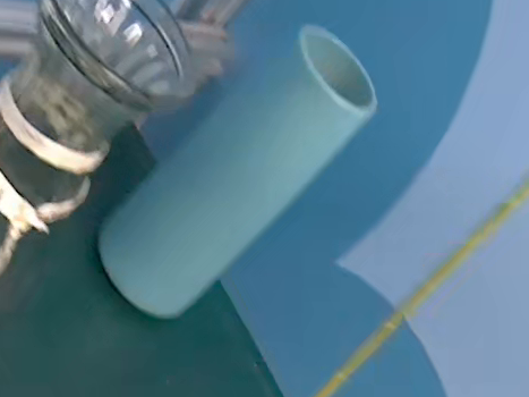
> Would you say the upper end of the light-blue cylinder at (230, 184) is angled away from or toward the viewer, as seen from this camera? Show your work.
Ends: upper (356, 55); lower (122, 296)
Axis, lower to upper (right, down, forward): [0.68, -0.62, -0.39]
Result: toward
